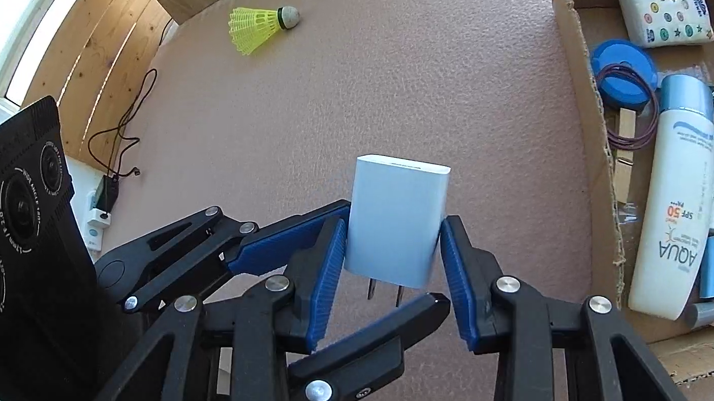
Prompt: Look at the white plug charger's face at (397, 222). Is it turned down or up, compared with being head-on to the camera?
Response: down

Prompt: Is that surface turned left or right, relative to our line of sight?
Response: left

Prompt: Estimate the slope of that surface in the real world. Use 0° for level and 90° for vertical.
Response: 27°

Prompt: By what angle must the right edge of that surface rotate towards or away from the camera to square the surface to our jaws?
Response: turn it 12° away from the camera

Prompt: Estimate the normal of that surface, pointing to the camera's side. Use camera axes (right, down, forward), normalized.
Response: x=-0.30, y=0.22, z=-0.93

